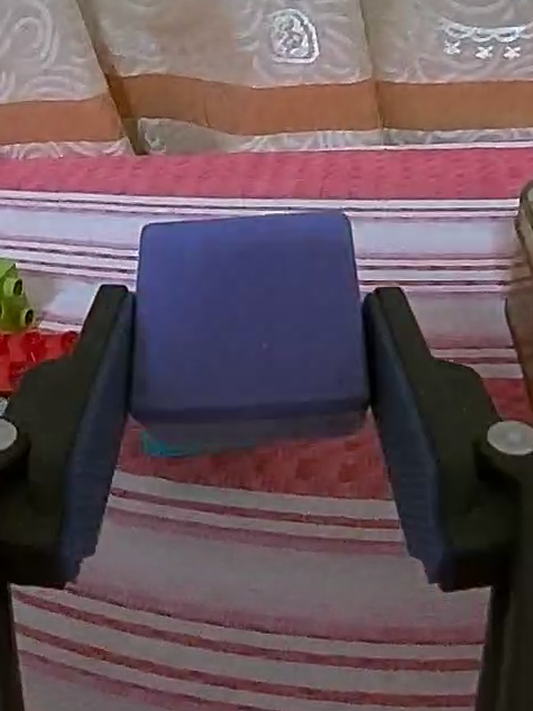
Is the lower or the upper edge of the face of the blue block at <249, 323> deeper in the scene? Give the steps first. Normal (right, down, forward): [-0.08, -0.37, -0.93]
Result: the upper edge
